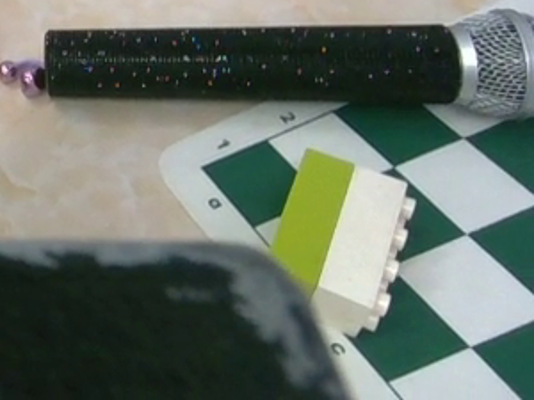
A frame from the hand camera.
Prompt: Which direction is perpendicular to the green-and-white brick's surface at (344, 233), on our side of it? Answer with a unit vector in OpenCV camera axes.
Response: x=0.16, y=-0.48, z=-0.86

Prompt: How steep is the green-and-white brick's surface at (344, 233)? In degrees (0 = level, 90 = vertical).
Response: 1°

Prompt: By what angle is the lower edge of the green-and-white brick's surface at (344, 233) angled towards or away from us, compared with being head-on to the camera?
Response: 28° towards

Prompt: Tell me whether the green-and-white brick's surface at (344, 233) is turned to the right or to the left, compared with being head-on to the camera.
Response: Right

